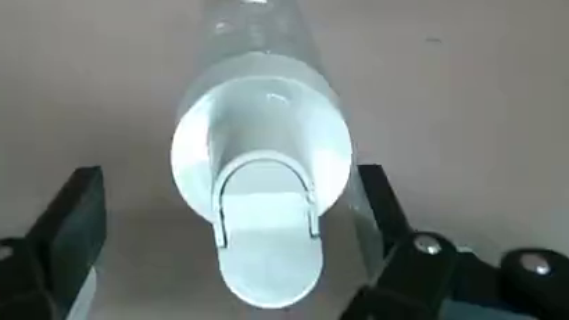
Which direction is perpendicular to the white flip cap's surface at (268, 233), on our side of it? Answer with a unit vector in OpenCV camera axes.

[0.07, 0.34, -0.94]

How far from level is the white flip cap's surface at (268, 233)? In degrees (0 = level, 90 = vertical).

12 degrees

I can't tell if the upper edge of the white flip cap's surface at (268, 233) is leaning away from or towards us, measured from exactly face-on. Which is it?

towards

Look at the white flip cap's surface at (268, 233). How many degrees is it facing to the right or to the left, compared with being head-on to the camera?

right by 3 degrees

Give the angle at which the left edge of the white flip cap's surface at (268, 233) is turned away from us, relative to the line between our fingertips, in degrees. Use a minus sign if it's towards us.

-2

